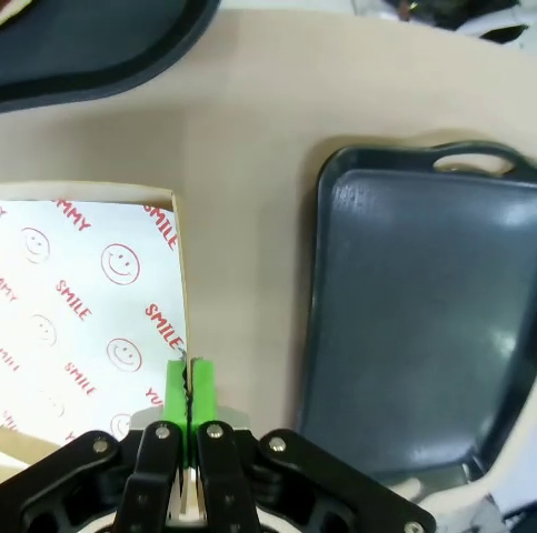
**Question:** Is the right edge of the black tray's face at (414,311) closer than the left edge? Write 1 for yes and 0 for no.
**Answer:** 0

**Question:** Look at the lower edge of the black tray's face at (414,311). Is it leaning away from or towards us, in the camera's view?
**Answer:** away

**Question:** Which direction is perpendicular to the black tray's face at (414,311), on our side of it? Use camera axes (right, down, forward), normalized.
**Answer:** (0.13, 0.35, -0.93)

